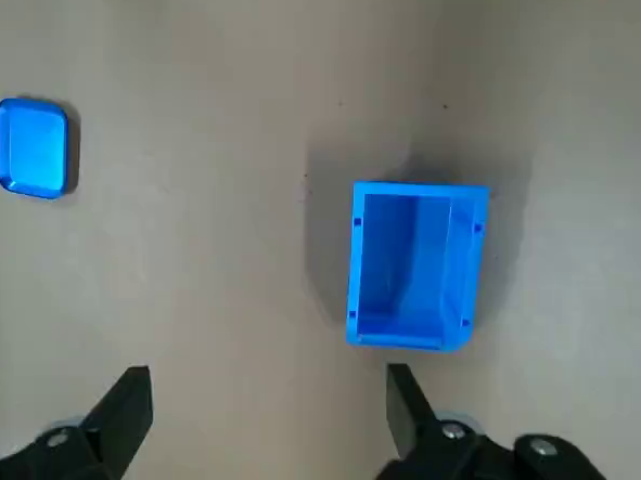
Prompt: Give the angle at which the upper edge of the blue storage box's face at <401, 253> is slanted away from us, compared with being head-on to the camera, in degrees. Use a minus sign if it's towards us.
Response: -16

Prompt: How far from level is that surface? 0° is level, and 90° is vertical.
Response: 2 deg

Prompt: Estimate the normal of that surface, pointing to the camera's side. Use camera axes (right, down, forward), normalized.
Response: [-0.06, 0.25, -0.97]

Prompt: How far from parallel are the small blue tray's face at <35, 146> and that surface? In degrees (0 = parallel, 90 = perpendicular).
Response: 2 deg

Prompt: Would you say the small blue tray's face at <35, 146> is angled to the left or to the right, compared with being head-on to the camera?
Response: to the left

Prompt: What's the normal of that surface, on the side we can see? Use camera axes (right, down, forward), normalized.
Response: [-0.08, 0.21, -0.97]

